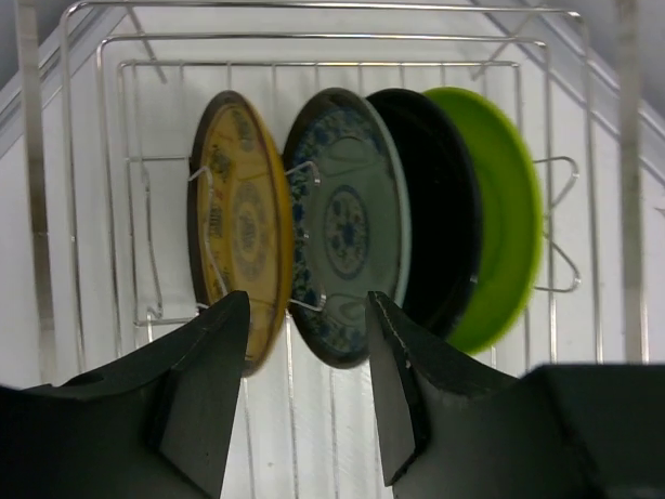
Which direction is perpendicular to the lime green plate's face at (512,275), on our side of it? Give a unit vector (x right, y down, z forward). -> (-0.67, -0.02, -0.74)
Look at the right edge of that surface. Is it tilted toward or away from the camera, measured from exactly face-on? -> toward
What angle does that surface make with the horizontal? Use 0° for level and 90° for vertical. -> 50°
